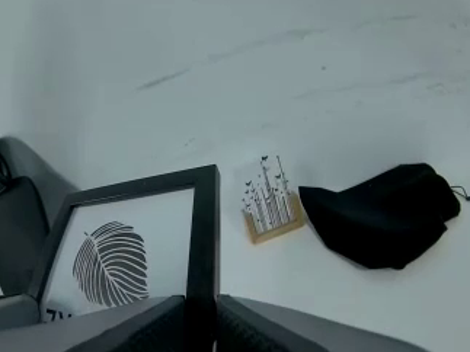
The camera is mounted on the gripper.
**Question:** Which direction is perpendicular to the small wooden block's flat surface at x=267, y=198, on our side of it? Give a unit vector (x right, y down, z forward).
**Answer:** (0.19, 0.11, -0.98)

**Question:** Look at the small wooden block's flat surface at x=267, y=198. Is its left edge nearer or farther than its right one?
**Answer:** Nearer.

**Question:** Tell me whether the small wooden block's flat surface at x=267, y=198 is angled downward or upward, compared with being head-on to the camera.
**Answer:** Down.

